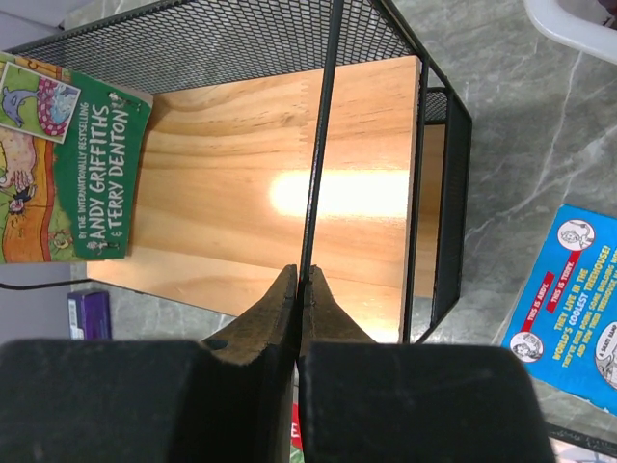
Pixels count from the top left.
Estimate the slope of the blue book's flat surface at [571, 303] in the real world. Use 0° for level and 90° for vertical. 2°
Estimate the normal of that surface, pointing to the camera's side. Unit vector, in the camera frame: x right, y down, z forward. x=-0.51, y=0.01, z=-0.86
